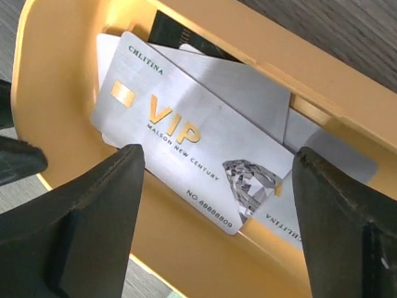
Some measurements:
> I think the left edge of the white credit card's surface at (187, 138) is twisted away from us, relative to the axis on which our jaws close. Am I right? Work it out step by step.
Normal (right, down, forward): [-0.46, 0.44, -0.77]
Line between the fingertips: [1.00, 0.00, -0.06]
Result: Yes
